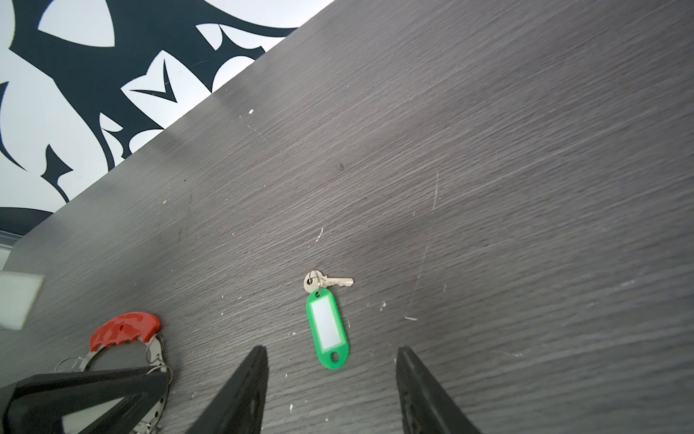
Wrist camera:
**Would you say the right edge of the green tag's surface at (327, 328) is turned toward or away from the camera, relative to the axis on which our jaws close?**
toward

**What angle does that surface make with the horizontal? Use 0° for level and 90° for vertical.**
3°

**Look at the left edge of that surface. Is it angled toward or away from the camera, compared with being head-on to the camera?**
away

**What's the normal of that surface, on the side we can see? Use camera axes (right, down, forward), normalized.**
x=-0.39, y=-0.36, z=-0.84

